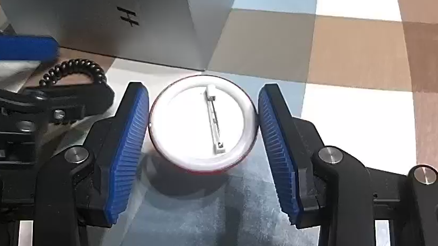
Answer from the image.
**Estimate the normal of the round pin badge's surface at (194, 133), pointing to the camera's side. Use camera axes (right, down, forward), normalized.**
x=0.01, y=-0.33, z=-0.94

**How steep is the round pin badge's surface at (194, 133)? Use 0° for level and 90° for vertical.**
15 degrees.

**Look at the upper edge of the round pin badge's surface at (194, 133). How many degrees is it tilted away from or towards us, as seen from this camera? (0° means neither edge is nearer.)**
Away by 17 degrees.

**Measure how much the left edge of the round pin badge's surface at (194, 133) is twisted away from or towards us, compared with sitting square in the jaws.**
Away by 2 degrees.

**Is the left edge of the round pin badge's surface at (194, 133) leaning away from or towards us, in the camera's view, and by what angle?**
Away by 4 degrees.

